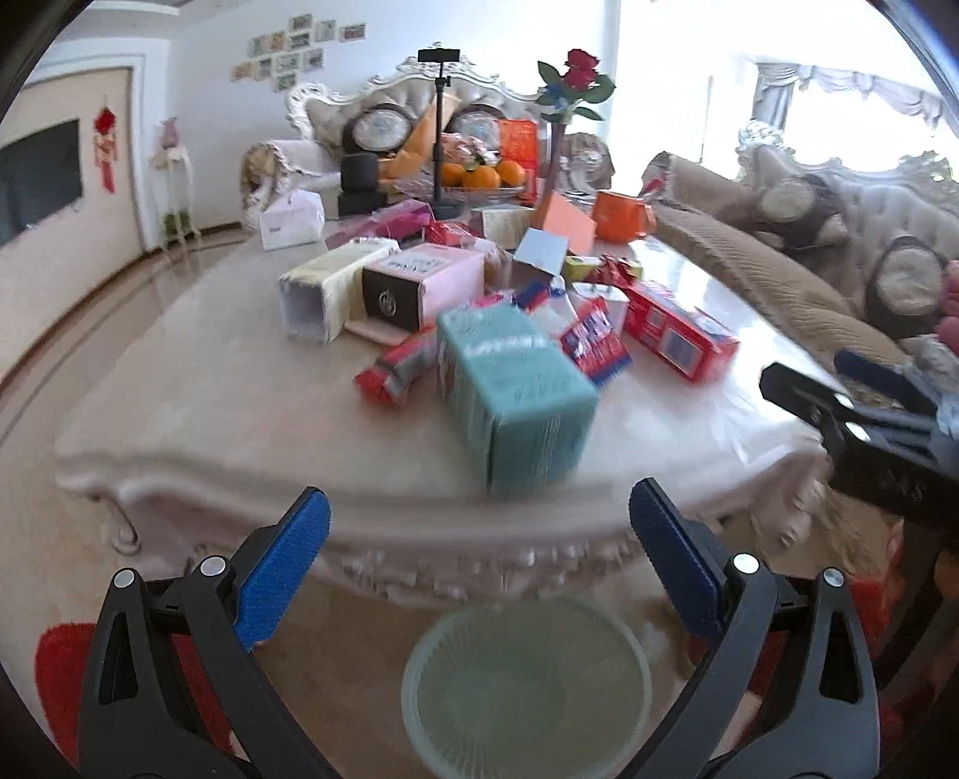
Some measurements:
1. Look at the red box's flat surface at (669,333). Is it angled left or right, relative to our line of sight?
left
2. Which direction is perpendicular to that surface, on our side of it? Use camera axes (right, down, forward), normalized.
(-0.90, 0.12, -0.41)
